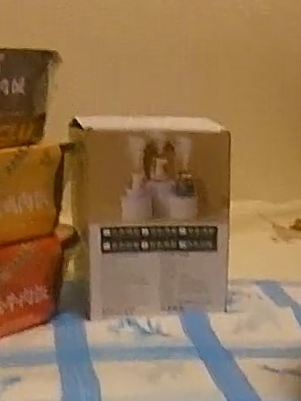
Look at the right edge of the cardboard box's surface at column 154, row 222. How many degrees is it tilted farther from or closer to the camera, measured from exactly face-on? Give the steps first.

Normal (right, down, forward): (0.21, 0.13, -0.97)
Result: Farther by 13°.

